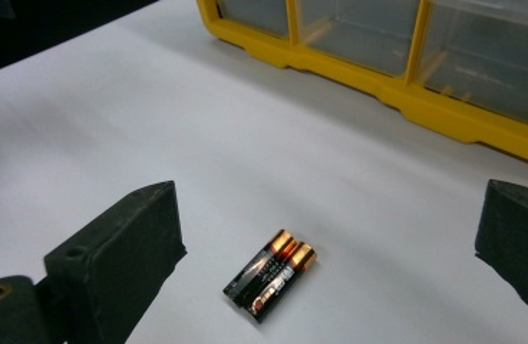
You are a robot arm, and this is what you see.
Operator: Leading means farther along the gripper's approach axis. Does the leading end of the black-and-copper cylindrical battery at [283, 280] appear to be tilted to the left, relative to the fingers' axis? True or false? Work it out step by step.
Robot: Ends: upper [311, 247]; lower [253, 316]
Axis, lower to upper (right, down, forward): [0.69, -0.64, 0.35]
Fingers: [0.10, -0.31, 0.95]
Result: False.
